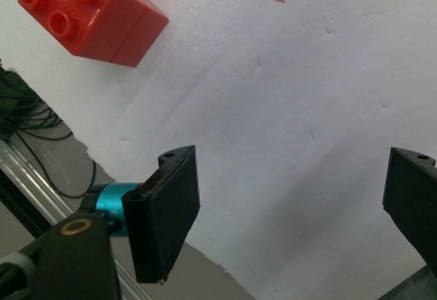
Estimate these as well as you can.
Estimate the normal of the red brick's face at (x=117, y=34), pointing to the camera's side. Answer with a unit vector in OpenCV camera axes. (0.71, 0.69, -0.14)
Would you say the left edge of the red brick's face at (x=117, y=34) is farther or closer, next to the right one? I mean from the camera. closer
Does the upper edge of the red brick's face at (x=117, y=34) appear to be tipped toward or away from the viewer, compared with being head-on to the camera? toward the viewer
